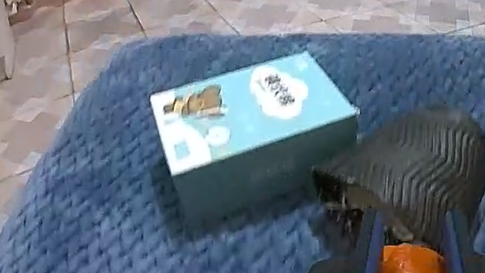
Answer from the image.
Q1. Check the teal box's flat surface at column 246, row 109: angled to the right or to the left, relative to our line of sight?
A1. Left

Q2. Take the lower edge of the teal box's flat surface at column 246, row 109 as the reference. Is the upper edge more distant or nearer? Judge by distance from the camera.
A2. More distant

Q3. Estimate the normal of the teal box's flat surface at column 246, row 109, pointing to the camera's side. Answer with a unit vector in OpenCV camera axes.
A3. x=-0.12, y=-0.72, z=-0.68

